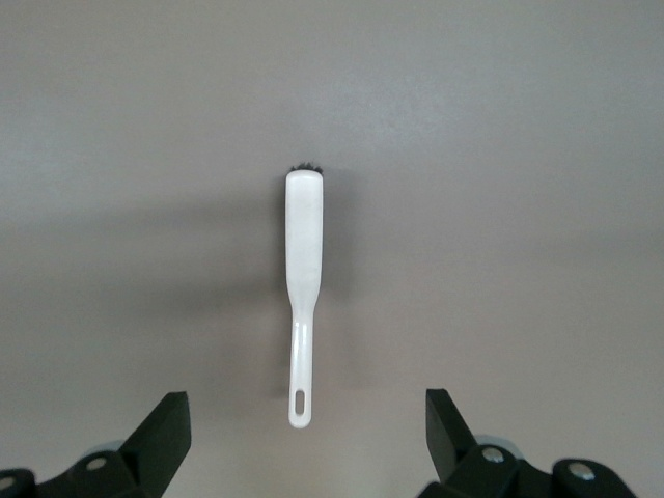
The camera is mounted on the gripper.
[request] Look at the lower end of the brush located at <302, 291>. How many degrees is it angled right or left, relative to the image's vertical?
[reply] Left by 1 degree.
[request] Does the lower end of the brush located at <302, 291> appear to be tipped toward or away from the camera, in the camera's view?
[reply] Away.
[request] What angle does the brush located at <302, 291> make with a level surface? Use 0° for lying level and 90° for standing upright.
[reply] 0 degrees.
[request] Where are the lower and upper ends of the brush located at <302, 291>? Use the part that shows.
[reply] <300, 427> and <305, 163>
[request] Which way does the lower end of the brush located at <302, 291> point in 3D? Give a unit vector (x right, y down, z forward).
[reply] (-0.03, 0.97, 0.23)
